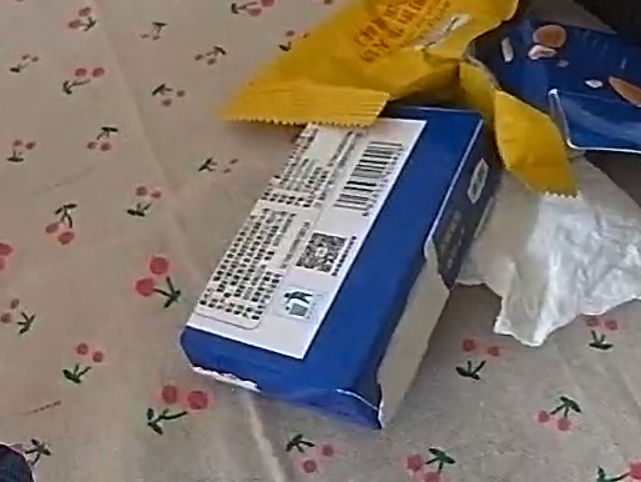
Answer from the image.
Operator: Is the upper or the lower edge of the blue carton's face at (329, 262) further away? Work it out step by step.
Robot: Normal (right, down, forward): x=-0.38, y=-0.58, z=-0.72
Result: upper
